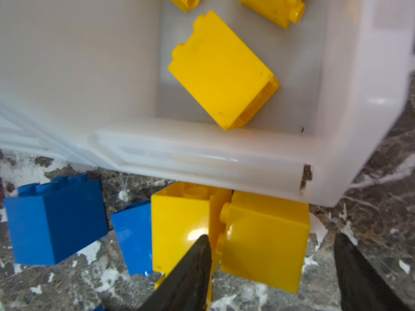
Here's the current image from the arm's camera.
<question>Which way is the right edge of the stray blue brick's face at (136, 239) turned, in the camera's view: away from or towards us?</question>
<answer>Towards.</answer>
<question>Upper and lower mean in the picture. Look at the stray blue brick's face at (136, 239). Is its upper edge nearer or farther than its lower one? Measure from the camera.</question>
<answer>Nearer.</answer>
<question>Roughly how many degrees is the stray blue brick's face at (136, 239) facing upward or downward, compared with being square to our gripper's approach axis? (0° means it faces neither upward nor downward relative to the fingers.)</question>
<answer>Up by 22 deg.</answer>
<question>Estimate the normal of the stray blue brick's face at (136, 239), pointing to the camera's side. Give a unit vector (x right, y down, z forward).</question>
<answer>(-0.45, 0.19, -0.87)</answer>
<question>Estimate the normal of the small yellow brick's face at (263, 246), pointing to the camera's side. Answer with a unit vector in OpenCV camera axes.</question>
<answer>(-0.43, 0.19, -0.88)</answer>
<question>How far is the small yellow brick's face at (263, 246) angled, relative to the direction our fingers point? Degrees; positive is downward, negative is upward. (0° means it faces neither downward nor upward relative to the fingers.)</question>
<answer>-22</answer>
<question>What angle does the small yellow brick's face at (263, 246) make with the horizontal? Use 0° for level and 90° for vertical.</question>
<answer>1 deg.</answer>
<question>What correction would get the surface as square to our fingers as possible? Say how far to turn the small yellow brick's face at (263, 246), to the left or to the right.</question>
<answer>Turn it right by 10 deg.</answer>
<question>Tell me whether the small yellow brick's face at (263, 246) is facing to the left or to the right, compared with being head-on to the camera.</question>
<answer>Left.</answer>
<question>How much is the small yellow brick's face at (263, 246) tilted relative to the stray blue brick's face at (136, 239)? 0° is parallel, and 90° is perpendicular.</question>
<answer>1 deg.</answer>
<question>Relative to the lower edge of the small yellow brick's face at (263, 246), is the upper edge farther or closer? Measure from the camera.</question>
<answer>Closer.</answer>
